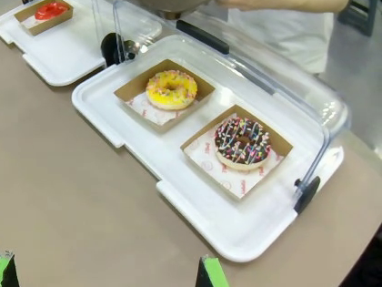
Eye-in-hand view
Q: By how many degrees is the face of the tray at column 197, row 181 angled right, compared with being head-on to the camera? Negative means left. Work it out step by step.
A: Normal (right, down, forward): x=0.04, y=-0.61, z=-0.79
Result: 4
